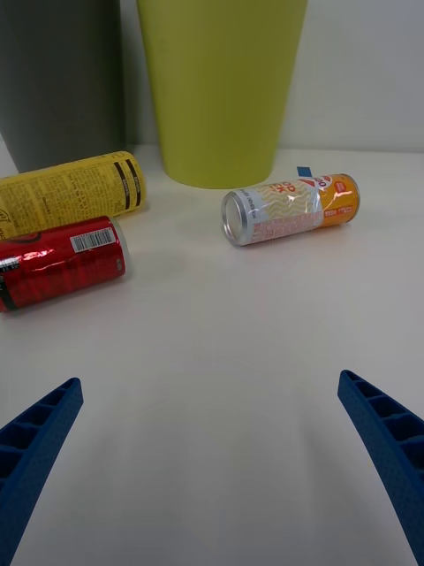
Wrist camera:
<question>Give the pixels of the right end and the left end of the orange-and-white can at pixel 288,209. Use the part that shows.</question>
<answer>359,192 and 223,225</answer>
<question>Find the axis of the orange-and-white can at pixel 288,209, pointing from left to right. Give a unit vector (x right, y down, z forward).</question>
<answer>[0.92, -0.27, 0.27]</answer>
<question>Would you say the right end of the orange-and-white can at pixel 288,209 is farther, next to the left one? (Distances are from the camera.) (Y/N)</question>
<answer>Y</answer>
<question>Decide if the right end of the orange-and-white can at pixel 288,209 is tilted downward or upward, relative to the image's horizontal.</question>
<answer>up</answer>
